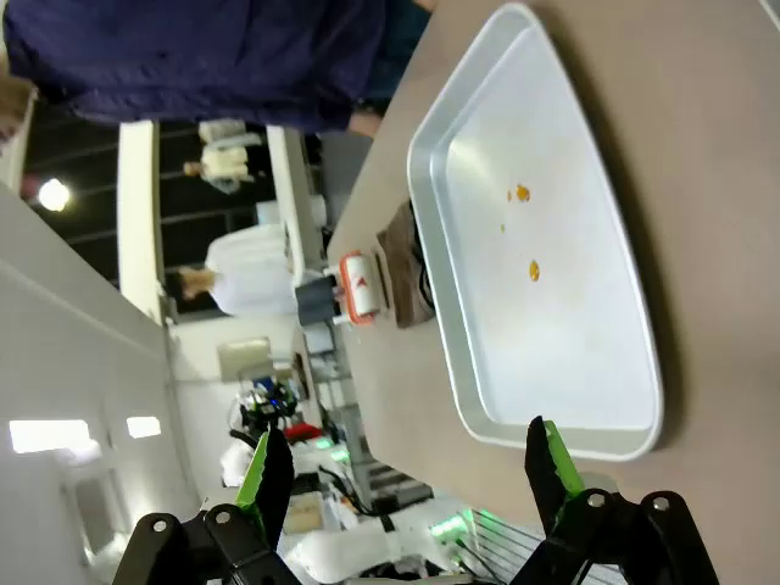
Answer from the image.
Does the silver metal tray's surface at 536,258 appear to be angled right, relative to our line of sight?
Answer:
no
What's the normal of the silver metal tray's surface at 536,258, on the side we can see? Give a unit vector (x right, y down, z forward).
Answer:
(-0.94, 0.15, -0.30)
